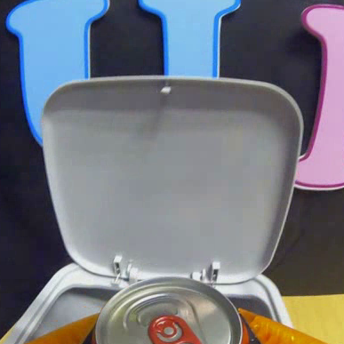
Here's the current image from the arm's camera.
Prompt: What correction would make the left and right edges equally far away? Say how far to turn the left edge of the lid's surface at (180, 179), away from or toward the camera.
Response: Turn it toward the camera by 3 degrees.

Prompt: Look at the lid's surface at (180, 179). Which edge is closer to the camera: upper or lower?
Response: Upper.

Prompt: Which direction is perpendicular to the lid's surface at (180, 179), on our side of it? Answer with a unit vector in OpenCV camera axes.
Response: x=-0.07, y=0.40, z=-0.91

